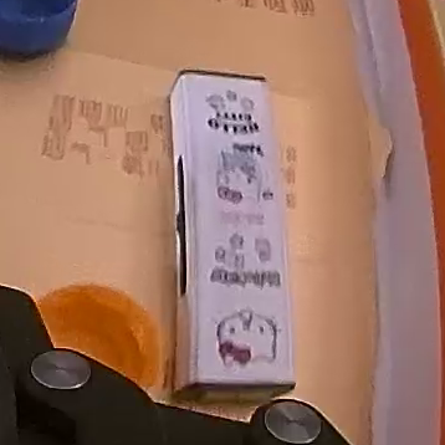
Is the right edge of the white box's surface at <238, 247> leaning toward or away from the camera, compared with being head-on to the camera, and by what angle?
away from the camera by 23 deg

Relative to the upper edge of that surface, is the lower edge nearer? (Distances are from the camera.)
yes

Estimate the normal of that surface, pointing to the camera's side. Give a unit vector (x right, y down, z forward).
x=0.34, y=-0.43, z=-0.84

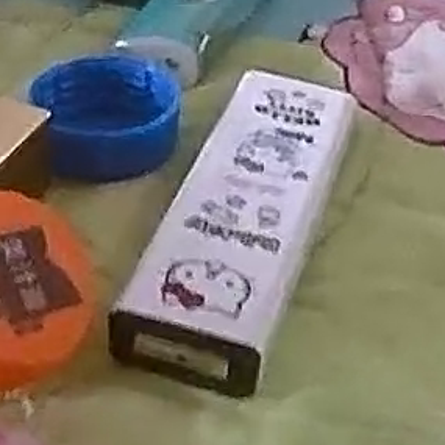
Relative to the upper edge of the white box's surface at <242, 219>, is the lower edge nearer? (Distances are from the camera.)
yes

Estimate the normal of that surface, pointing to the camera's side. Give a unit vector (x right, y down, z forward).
x=0.09, y=-0.75, z=-0.66

